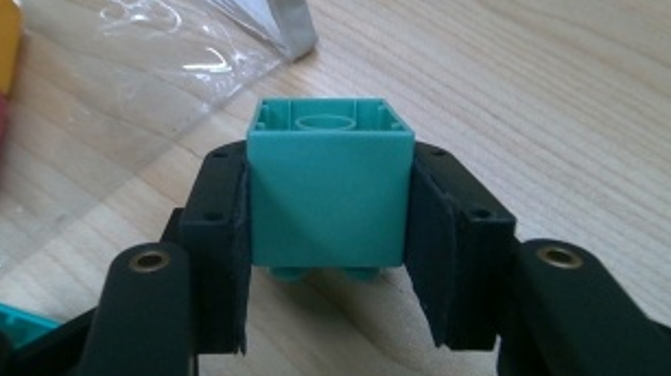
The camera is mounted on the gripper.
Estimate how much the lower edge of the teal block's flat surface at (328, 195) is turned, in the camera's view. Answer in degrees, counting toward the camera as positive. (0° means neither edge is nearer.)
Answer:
-16
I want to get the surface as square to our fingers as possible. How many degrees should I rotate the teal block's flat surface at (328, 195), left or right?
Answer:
Turn it 3° right.
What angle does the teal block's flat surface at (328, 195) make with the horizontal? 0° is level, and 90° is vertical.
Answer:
35°.
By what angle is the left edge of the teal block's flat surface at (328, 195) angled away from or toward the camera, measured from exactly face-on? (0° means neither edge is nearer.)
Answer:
3° toward.
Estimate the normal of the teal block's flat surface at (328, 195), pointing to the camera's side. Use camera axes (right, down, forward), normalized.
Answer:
x=0.07, y=0.26, z=-0.96
